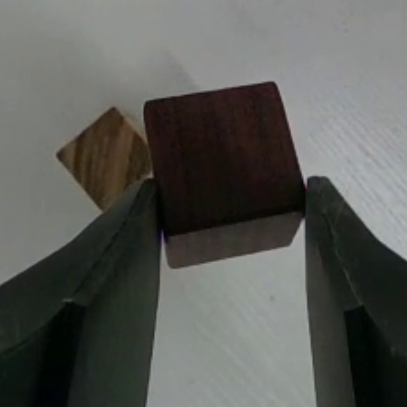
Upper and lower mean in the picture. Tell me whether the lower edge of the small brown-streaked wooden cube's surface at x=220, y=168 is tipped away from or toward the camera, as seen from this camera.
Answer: Toward
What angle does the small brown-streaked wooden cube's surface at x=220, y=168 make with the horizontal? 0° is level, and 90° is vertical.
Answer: 17°
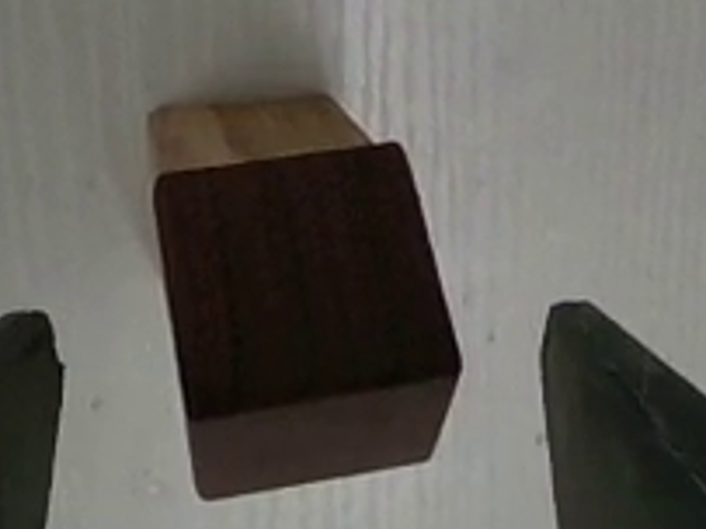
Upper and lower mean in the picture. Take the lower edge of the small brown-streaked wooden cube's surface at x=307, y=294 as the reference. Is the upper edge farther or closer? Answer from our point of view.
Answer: Farther
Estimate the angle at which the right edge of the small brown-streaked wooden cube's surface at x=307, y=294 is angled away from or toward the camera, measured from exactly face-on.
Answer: Away by 2°
